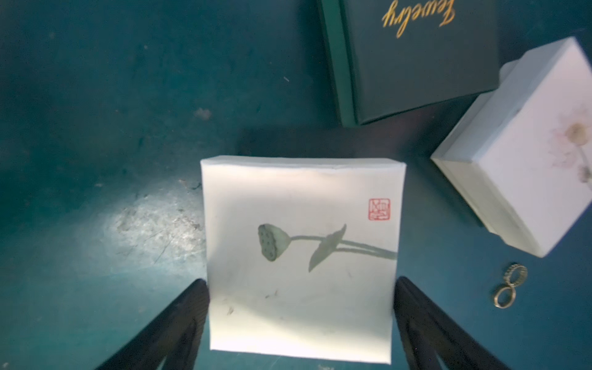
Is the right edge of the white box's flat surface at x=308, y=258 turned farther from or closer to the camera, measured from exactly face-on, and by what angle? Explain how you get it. Normal (right, down, forward): (-0.01, 0.13, -0.99)
Result: 3° farther
